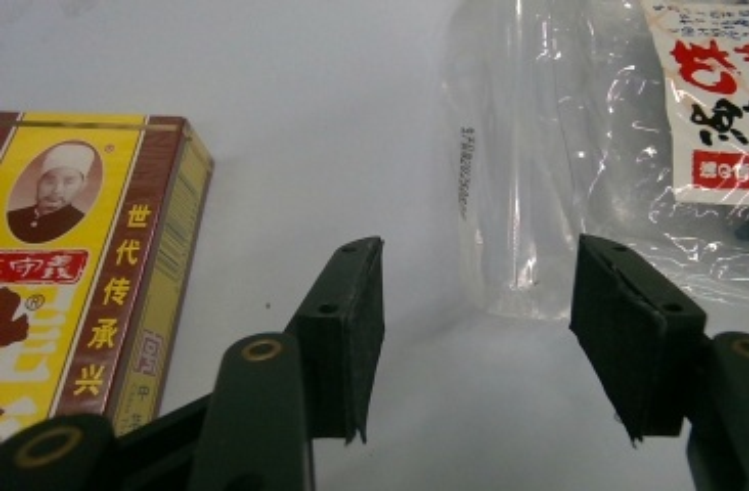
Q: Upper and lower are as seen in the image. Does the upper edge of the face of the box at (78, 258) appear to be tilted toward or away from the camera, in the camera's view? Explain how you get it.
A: Normal (right, down, forward): x=-0.04, y=-0.43, z=-0.90
Result: Away
